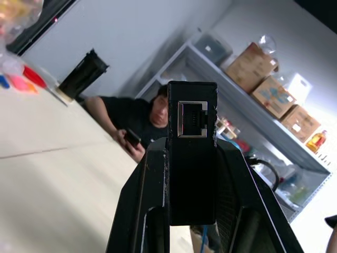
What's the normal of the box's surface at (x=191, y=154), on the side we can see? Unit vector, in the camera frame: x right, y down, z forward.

[-0.04, -0.09, -0.99]

